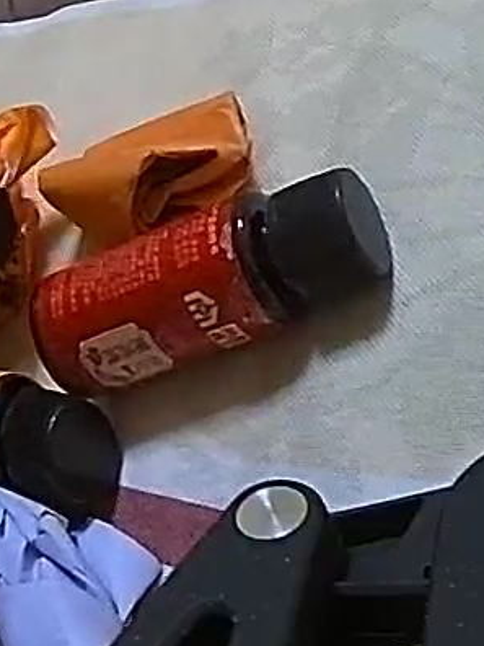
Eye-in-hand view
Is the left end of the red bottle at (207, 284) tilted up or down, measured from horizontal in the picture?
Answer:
down
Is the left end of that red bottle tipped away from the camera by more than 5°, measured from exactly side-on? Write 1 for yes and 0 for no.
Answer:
1
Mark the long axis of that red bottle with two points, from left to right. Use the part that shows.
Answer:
(40, 358) and (378, 210)
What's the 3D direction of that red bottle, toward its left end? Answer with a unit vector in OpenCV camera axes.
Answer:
(-0.83, 0.35, 0.43)
